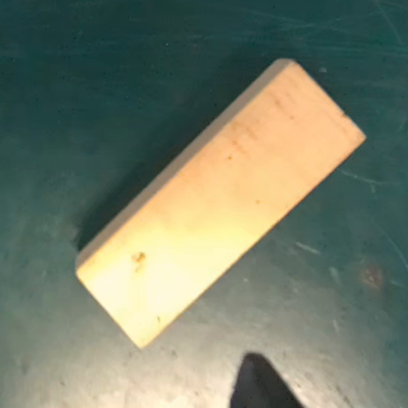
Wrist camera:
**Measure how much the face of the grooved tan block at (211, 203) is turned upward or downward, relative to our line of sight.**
13° down.

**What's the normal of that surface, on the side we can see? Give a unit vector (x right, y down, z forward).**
x=0.14, y=0.22, z=-0.96

